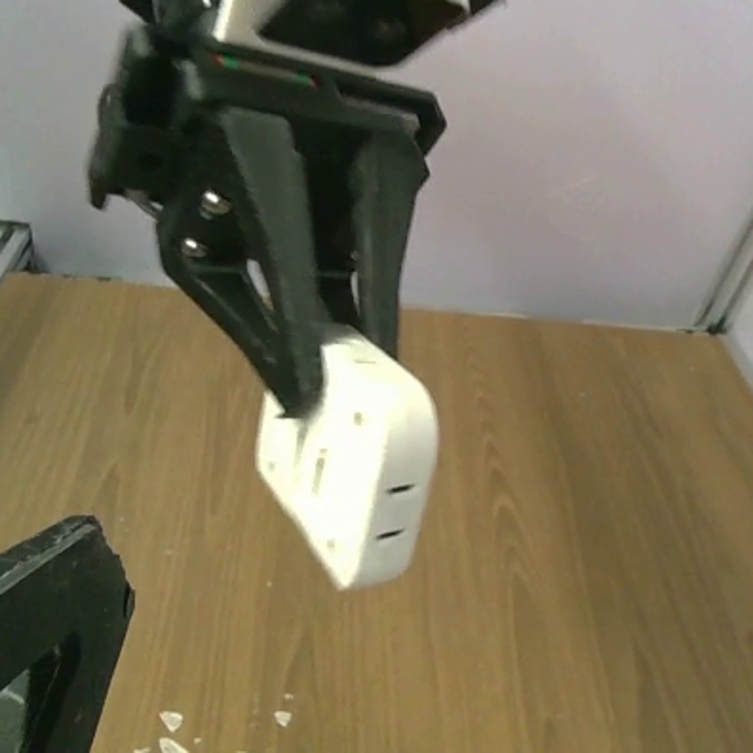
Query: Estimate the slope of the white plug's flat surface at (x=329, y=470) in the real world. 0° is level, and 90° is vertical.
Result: 76 degrees
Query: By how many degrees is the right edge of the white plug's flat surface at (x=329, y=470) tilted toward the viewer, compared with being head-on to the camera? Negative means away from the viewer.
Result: 59
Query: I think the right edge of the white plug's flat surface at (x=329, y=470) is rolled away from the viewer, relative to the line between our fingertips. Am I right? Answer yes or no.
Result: no
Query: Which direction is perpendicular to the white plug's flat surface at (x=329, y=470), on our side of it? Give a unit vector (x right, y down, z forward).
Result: [-0.82, 0.05, -0.58]
